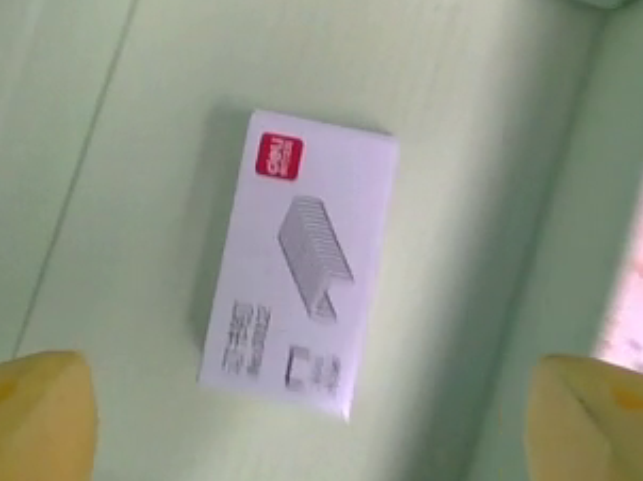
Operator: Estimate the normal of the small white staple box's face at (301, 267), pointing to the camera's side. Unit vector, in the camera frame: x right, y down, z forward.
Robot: (-0.04, 0.08, -1.00)
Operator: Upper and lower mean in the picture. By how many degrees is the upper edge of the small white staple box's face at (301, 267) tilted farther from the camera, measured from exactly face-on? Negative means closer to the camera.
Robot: -6
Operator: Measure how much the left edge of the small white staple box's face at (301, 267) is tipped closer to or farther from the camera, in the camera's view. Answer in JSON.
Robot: {"direction": "farther", "degrees": 4}
